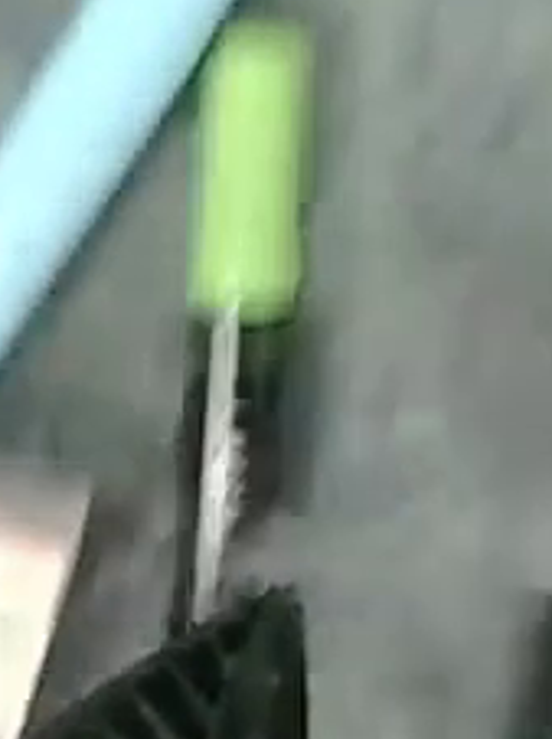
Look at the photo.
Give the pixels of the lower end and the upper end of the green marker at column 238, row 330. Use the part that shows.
column 206, row 635 and column 271, row 19
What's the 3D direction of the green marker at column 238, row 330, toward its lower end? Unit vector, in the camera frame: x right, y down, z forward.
x=-0.11, y=0.94, z=0.33
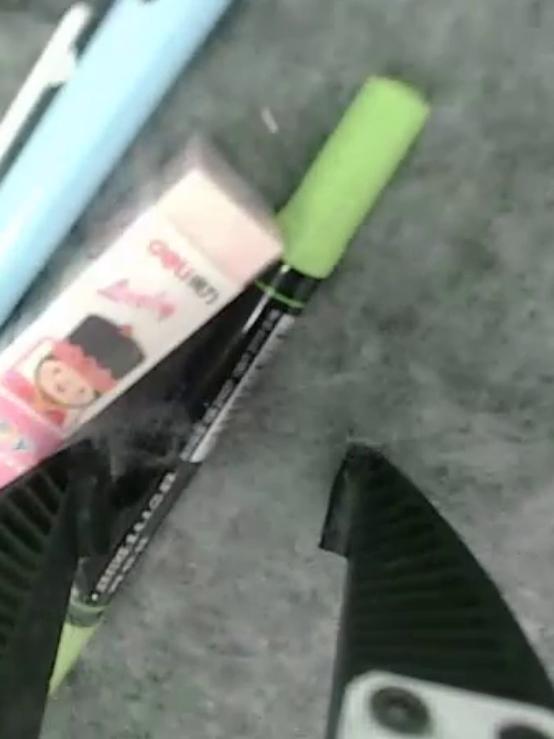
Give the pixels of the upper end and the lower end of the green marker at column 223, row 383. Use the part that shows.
column 402, row 84 and column 45, row 683
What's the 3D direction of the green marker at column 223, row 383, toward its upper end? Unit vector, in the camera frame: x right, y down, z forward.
x=0.49, y=-0.79, z=-0.35
